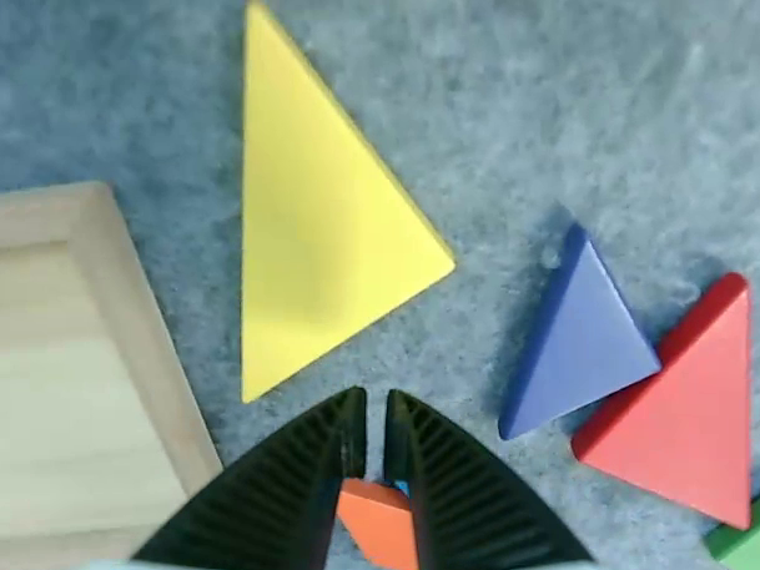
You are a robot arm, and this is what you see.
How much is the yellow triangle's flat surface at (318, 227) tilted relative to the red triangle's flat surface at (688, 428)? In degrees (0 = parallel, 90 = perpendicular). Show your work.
Normal (right, down, forward): [-0.05, 0.47, -0.88]
Other normal: [-0.01, 0.49, -0.87]
Result: 3°.
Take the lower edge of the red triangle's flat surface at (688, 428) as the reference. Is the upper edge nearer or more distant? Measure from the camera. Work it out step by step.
Normal (right, down, forward): [-0.01, 0.49, -0.87]
Result: Nearer.
